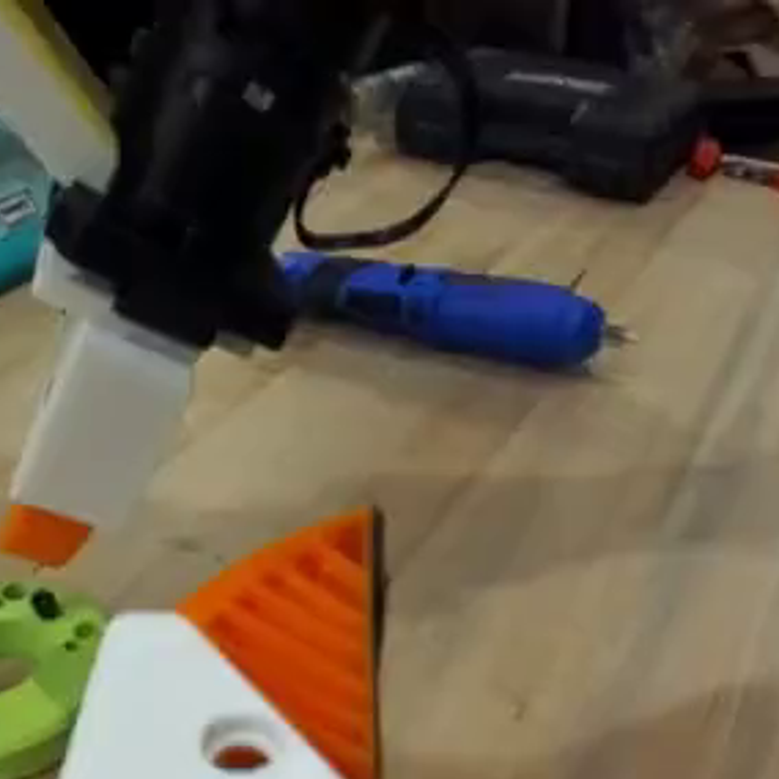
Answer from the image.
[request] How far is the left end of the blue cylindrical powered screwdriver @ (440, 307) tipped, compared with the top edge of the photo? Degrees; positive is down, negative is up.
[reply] -11
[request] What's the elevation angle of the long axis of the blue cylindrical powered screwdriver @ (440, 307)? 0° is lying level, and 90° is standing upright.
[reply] 1 degree
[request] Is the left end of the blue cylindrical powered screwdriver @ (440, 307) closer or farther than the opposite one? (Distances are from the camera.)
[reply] farther
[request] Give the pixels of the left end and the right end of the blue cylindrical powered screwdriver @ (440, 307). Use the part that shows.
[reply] (280, 276) and (603, 338)
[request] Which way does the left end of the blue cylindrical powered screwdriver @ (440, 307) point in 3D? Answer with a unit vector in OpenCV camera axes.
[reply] x=-0.93, y=-0.21, z=0.30
